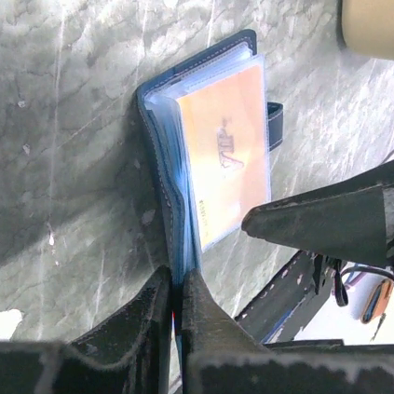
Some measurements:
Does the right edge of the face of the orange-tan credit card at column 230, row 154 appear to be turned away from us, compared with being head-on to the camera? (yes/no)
Yes.

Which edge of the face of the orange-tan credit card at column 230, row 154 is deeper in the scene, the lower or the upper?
The lower edge.

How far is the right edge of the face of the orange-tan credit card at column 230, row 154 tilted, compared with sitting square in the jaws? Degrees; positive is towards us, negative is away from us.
-37

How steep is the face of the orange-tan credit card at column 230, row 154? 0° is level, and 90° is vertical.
12°.

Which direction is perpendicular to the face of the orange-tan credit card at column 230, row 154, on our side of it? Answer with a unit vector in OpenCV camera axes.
(0.60, 0.39, -0.70)

